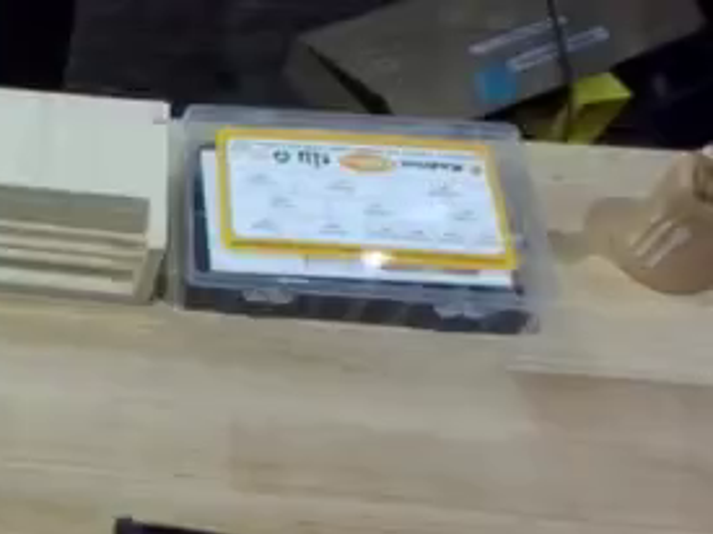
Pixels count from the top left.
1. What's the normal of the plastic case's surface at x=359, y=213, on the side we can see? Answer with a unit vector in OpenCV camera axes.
x=0.34, y=-0.60, z=-0.73
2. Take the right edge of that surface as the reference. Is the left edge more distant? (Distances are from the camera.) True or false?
false
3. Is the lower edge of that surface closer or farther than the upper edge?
closer
